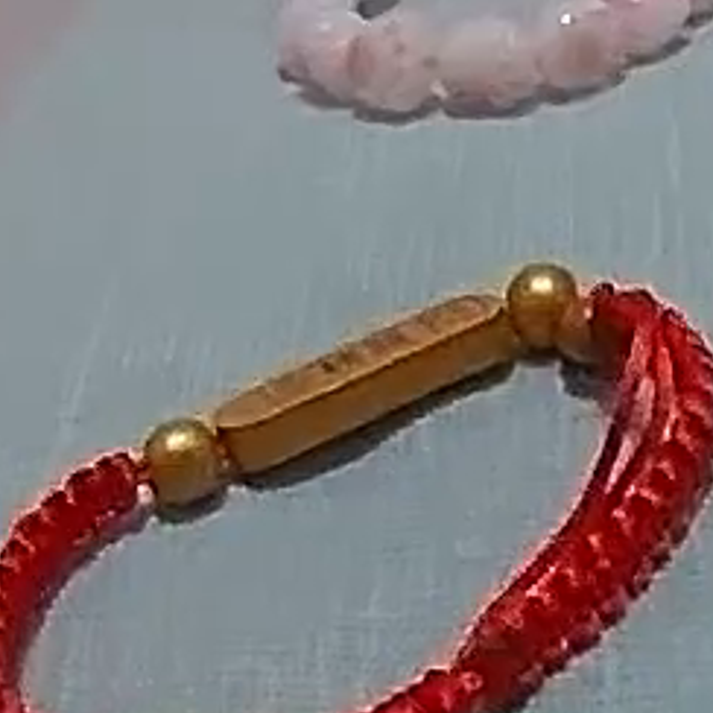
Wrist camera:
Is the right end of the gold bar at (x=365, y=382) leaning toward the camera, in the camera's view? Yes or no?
No.
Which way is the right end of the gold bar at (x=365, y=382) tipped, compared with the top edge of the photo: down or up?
Up.
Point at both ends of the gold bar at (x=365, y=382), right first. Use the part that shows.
(x=511, y=318) and (x=220, y=449)
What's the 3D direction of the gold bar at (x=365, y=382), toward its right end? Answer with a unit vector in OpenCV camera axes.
x=0.89, y=-0.39, z=0.23
